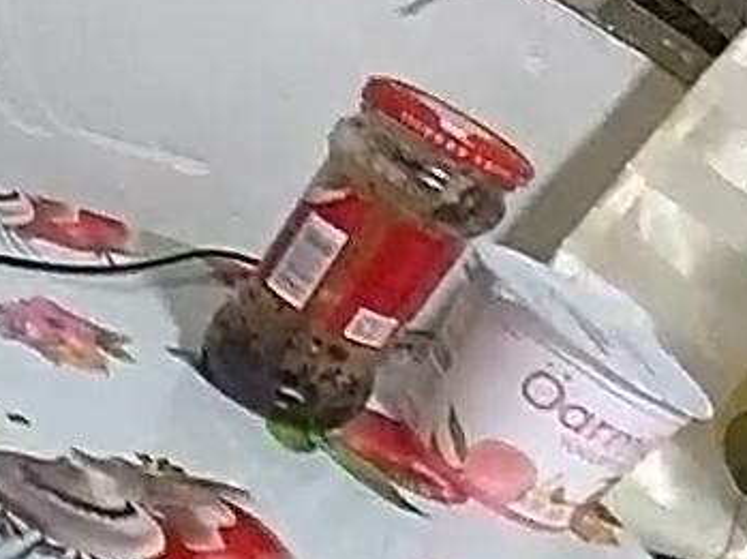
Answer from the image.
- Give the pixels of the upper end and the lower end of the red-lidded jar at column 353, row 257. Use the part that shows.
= column 451, row 106 and column 260, row 414
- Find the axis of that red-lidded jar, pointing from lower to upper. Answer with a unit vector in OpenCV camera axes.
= x=0.49, y=-0.84, z=-0.23
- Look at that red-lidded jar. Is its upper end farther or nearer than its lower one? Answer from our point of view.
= nearer
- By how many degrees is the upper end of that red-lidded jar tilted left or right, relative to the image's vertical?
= 32 degrees right
